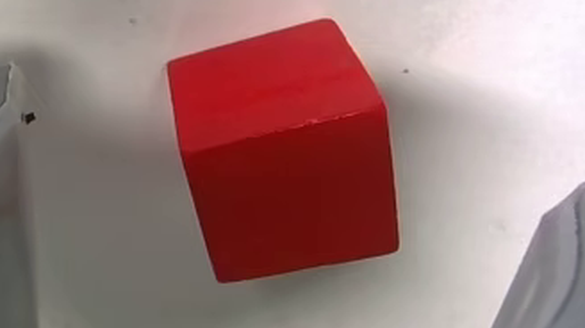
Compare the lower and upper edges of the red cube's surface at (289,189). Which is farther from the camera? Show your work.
Normal (right, down, forward): [0.21, 0.56, -0.80]
Result: The lower edge.
